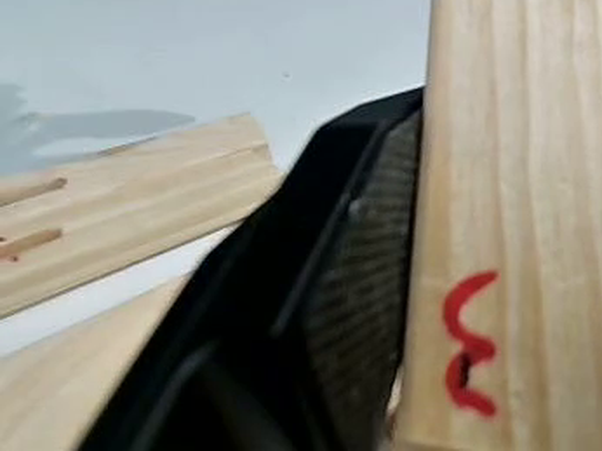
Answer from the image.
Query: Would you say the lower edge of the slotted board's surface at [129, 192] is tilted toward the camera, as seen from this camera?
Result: yes
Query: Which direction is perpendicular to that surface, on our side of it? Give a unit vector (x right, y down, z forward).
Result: x=-0.04, y=-0.68, z=-0.73
